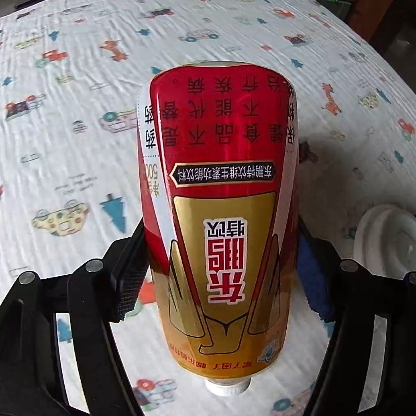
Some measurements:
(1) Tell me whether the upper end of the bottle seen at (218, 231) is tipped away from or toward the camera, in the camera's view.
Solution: toward
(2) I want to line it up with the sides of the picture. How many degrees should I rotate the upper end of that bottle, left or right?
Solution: turn it 1° right
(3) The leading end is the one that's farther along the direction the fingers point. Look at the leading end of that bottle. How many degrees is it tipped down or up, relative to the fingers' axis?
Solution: 72° up
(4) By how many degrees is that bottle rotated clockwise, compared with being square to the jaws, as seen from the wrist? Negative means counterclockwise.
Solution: -1
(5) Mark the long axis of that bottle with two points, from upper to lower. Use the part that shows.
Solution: (215, 62) and (223, 395)
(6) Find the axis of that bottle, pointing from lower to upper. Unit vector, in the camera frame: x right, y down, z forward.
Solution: x=-0.02, y=-0.98, z=-0.18
